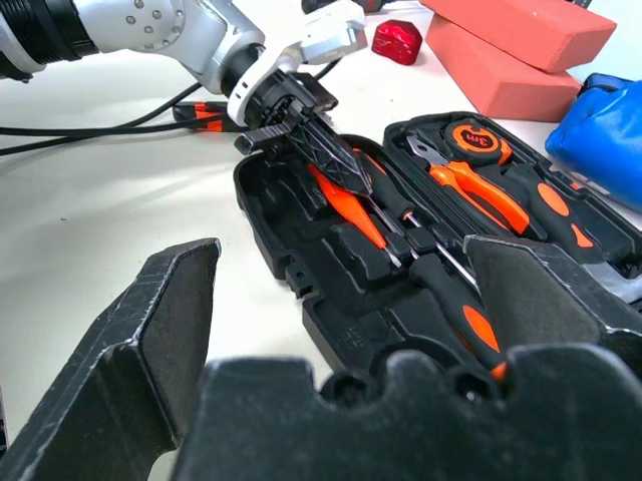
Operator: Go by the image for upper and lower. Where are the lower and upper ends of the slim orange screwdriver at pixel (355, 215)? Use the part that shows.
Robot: (402, 264) and (308, 166)
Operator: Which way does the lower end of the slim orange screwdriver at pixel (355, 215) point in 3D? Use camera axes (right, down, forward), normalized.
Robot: x=0.58, y=0.67, z=-0.46
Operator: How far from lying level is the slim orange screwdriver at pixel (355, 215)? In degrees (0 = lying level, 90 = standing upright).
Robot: 3°
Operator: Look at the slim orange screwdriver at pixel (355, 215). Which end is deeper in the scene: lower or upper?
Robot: The upper end
